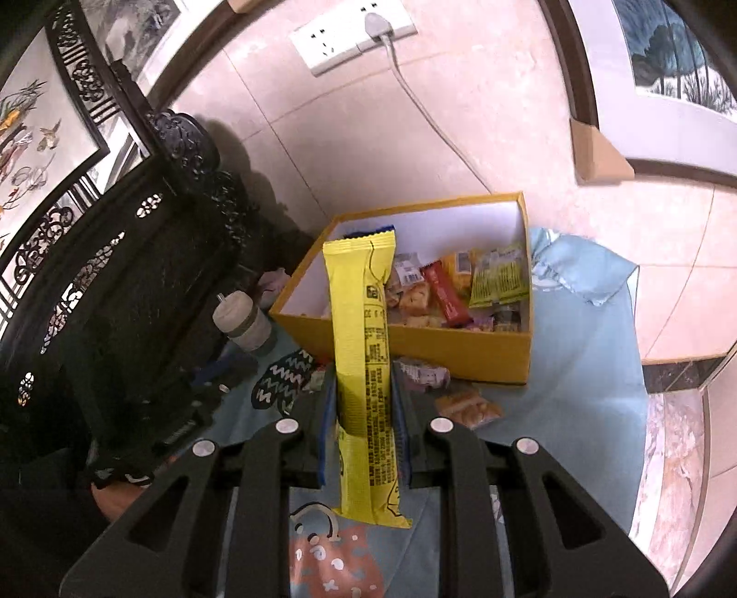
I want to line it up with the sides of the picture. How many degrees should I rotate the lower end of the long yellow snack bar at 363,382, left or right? Turn it 3° left
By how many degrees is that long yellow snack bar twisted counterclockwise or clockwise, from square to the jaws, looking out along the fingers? 4° counterclockwise
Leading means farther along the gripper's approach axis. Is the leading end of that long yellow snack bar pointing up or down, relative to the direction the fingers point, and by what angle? 65° up
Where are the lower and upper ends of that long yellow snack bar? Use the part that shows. 373,530 and 355,232
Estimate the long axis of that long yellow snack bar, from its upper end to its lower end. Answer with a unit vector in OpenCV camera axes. x=0.06, y=0.98, z=-0.17
